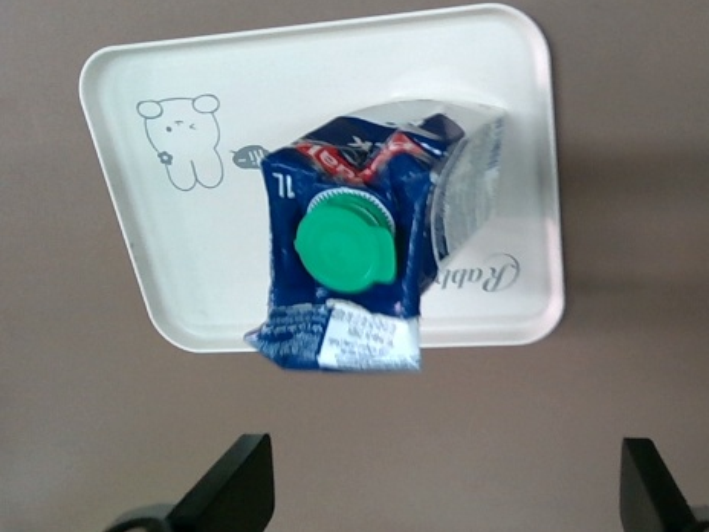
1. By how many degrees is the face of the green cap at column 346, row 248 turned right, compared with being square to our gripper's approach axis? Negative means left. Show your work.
Normal (right, down, forward): (-0.35, 0.30, -0.89)
Fingers: (0.22, -0.16, 0.96)
Result: -8
